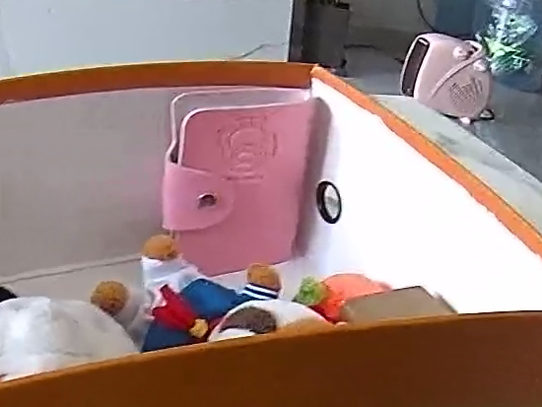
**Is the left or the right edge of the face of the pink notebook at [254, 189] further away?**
the right edge

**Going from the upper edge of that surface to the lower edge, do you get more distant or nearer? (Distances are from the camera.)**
more distant

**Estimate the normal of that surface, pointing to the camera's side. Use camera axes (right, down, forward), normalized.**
(0.53, 0.47, -0.71)

